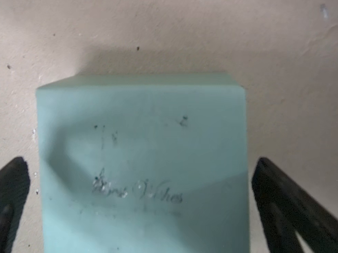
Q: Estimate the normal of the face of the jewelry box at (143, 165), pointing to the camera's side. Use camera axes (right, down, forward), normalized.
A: [-0.08, 0.28, -0.96]
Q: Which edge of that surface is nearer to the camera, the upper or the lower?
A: upper
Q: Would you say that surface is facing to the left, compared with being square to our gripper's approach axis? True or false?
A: true
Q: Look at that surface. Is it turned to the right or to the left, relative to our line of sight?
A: left
